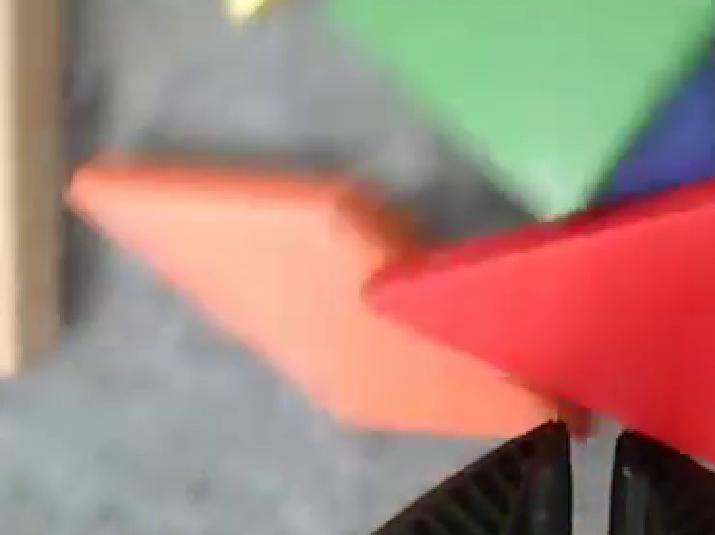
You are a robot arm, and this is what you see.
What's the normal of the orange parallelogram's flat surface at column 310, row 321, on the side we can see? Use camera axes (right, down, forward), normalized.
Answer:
x=-0.37, y=0.49, z=-0.79
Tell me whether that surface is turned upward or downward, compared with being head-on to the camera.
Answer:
downward
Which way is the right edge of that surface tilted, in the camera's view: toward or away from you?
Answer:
toward me
